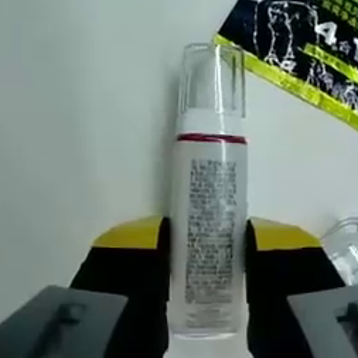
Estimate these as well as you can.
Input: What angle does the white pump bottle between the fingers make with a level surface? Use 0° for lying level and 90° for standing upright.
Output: 5 degrees.
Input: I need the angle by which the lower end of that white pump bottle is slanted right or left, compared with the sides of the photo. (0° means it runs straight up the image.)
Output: 2 degrees left.
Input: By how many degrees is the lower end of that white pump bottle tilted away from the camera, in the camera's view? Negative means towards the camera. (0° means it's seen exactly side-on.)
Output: -6
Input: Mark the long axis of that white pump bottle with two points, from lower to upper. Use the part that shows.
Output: (202, 338) and (212, 43)
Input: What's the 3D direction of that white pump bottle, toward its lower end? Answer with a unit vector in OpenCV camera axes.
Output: (-0.06, 0.99, -0.12)
